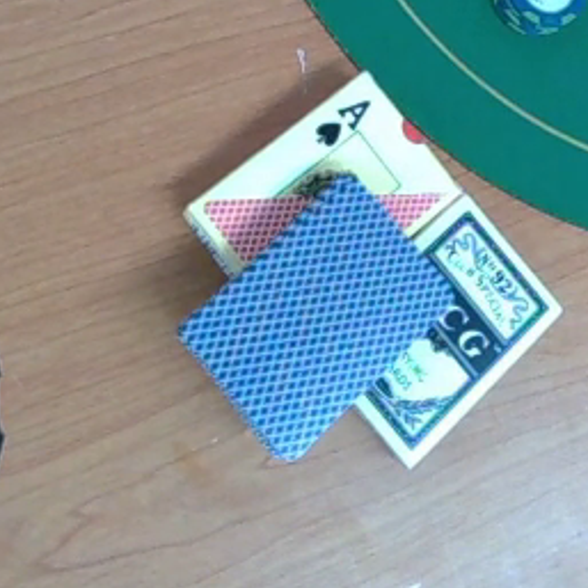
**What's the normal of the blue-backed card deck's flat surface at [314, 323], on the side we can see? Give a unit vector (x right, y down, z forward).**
[0.16, 0.06, -0.99]

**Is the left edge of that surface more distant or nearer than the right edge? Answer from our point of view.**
Nearer

